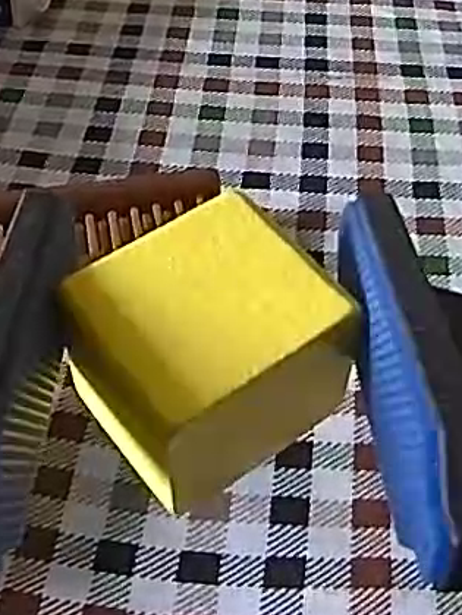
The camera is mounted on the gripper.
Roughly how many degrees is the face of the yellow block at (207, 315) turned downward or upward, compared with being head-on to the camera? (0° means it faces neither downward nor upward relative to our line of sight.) 28° upward
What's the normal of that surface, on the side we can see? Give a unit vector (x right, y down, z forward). x=-0.03, y=-0.48, z=-0.88
